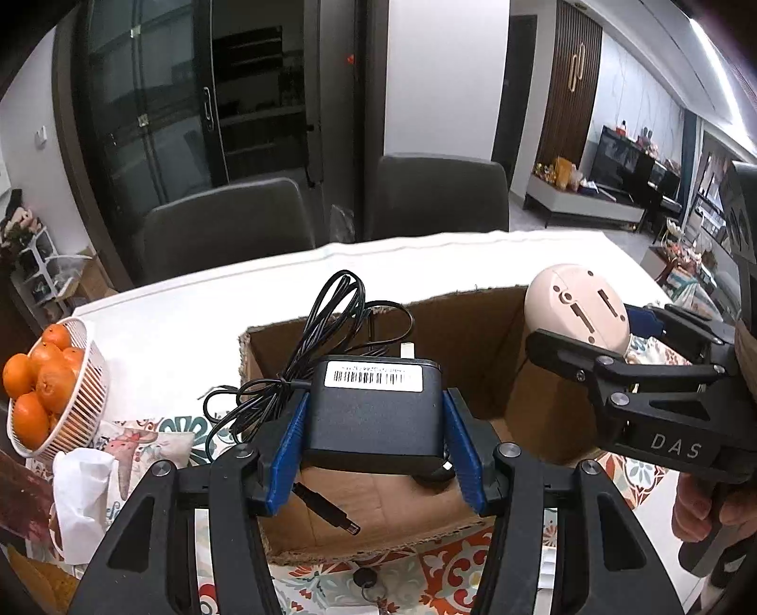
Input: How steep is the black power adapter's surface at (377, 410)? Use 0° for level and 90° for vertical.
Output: 11°
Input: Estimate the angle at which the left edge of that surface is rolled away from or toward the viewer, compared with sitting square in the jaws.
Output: 2° toward the viewer
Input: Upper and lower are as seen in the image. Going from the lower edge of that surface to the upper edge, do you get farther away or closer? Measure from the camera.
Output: Farther away
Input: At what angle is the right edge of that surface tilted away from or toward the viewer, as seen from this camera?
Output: 3° away from the viewer
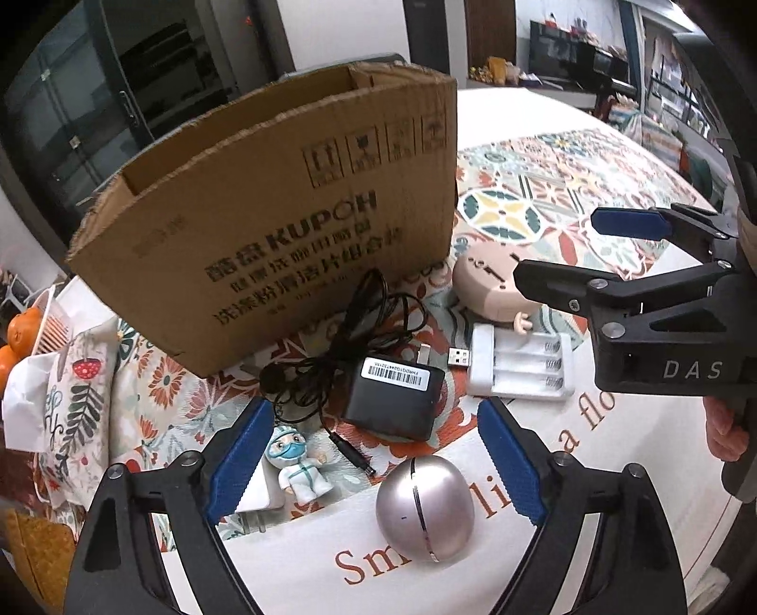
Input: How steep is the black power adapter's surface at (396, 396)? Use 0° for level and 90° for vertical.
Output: 11°
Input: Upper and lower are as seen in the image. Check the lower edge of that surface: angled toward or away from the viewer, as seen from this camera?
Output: Toward the viewer
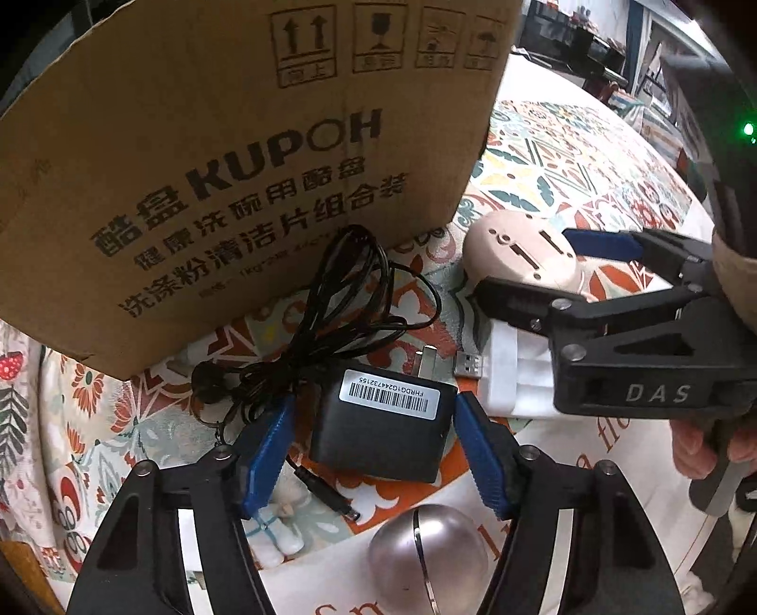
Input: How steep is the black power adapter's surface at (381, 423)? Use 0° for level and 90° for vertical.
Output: 14°
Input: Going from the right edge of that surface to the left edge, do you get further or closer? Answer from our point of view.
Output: Closer
